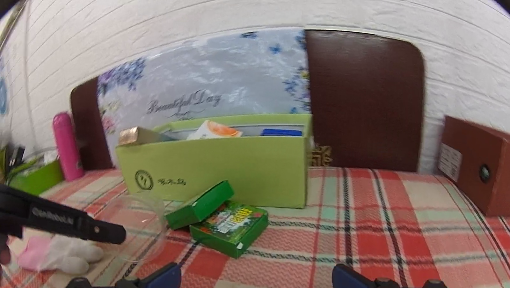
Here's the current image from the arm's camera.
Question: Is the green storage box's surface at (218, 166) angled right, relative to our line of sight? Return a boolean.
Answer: False

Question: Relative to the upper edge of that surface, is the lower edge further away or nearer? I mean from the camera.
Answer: Further away

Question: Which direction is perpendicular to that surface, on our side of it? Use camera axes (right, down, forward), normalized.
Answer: (-0.25, 0.30, -0.92)

